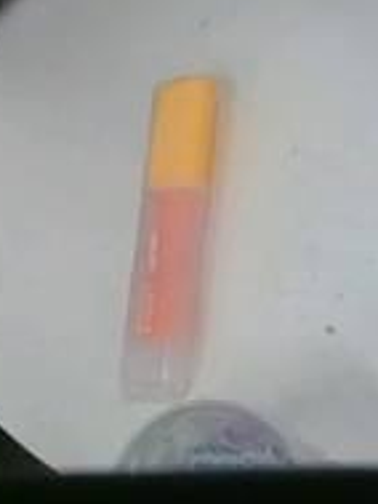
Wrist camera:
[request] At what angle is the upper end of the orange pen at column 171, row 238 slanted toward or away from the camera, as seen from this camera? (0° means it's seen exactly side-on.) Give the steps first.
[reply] Ends: upper column 190, row 76; lower column 152, row 402
Axis, lower to upper (right, down, forward): x=0.11, y=-0.96, z=0.26
Result: 16° away from the camera
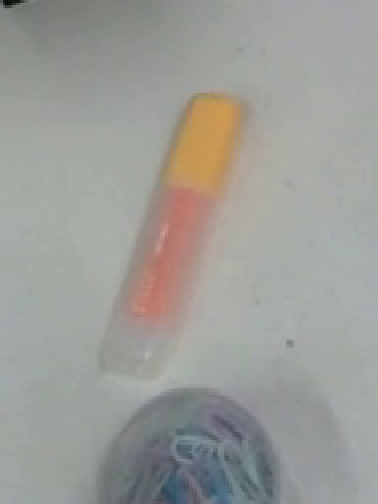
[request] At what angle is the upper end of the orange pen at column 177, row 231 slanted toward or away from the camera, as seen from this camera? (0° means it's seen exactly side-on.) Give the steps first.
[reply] Ends: upper column 223, row 95; lower column 127, row 376
Axis, lower to upper (right, down, forward): x=0.31, y=-0.91, z=0.27
Result: 17° away from the camera
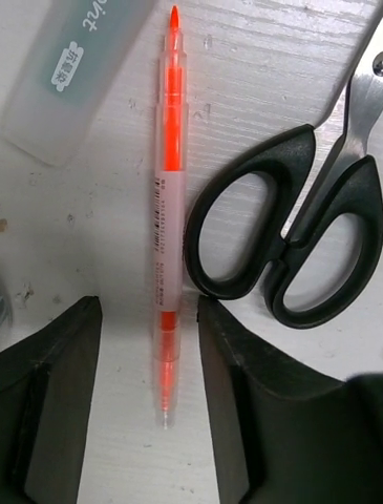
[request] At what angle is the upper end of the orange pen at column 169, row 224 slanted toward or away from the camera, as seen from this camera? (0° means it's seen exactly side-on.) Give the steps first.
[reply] Ends: upper column 174, row 6; lower column 164, row 426
Axis, lower to upper (right, down, forward): x=0.04, y=-0.94, z=-0.35
Result: 21° toward the camera
